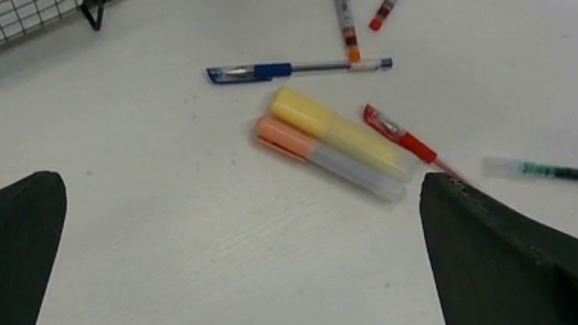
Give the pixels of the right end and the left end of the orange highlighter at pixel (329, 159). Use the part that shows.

(404, 195) and (256, 125)

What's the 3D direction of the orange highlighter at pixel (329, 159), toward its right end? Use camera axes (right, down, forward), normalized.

[0.90, 0.43, 0.08]

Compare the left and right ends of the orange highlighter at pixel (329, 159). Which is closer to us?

The left end

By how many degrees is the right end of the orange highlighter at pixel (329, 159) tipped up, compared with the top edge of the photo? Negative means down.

-26

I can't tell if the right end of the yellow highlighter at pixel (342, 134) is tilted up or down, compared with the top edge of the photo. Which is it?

Down

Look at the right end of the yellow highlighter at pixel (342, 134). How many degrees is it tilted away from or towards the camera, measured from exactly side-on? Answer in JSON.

{"direction": "away", "degrees": 10}

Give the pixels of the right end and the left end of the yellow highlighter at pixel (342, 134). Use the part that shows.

(414, 171) and (273, 99)

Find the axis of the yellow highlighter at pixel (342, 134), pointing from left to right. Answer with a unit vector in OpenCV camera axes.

[0.89, 0.45, 0.11]

